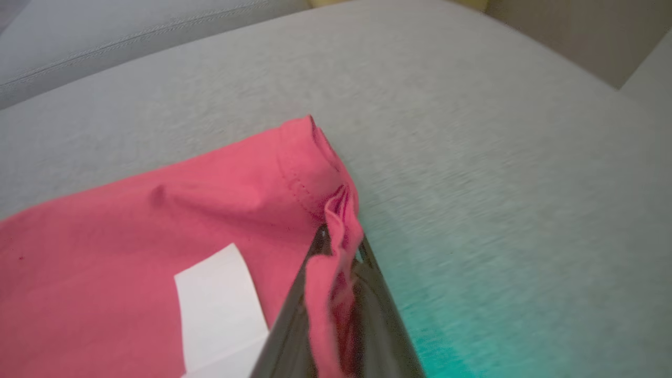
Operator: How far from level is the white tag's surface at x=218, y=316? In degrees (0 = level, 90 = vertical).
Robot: 7°
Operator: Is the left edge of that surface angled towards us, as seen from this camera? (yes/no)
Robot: no
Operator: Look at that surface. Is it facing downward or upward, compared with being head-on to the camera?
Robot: upward
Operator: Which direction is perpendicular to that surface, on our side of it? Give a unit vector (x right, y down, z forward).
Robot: x=-0.14, y=-0.56, z=-0.82
